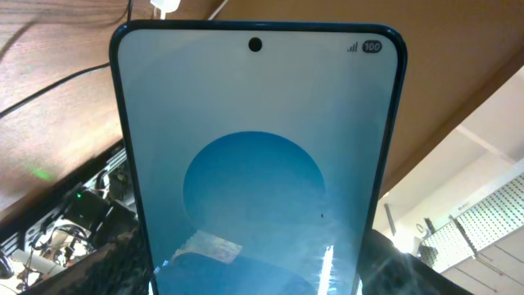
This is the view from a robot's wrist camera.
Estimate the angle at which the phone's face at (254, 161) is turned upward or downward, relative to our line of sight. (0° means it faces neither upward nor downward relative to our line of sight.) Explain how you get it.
Normal (right, down, forward): [-0.01, 0.37, -0.93]
Result: 25 degrees down

